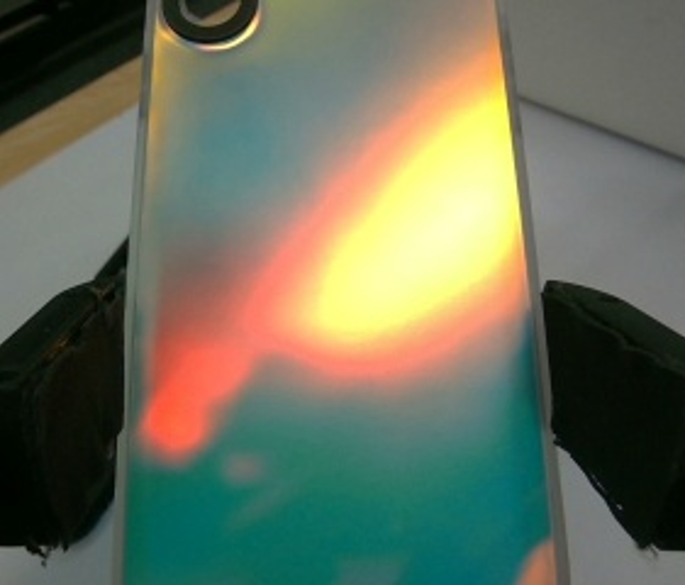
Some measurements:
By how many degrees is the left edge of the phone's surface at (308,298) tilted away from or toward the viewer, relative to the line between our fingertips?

0 deg

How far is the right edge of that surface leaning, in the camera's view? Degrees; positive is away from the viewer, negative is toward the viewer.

3

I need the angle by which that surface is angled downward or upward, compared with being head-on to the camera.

upward by 12 deg

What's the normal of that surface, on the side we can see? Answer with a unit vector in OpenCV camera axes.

[0.11, -0.21, -0.97]

